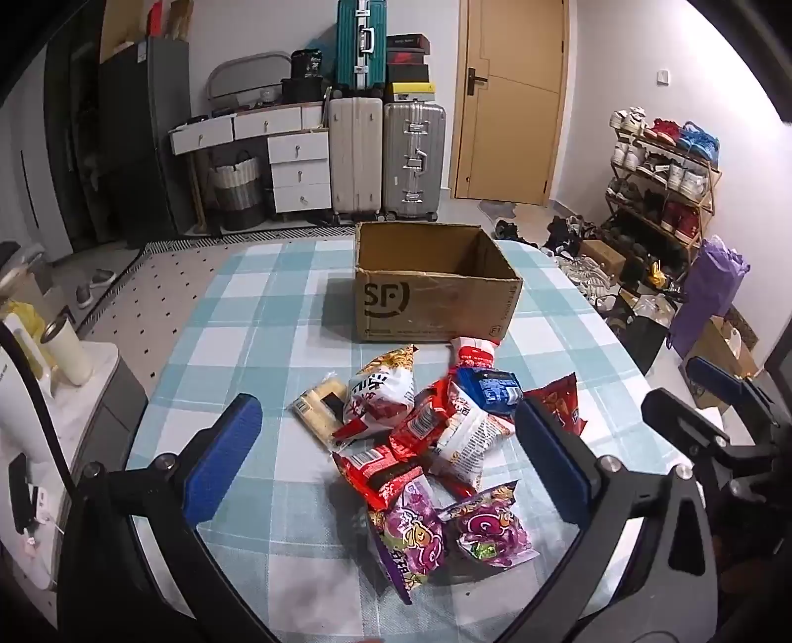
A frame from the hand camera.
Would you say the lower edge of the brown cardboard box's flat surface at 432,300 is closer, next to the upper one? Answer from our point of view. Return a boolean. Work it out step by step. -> Normal (right, down, forward): [0.04, 0.64, -0.77]
Result: False
